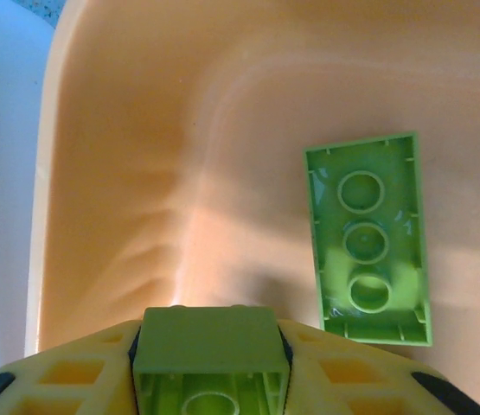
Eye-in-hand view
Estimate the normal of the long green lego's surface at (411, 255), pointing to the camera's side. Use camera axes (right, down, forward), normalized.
(-0.27, 0.17, -0.95)
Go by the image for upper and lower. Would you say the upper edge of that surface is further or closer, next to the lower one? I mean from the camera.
Closer
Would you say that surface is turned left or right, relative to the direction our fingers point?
Left
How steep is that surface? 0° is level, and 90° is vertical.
0°
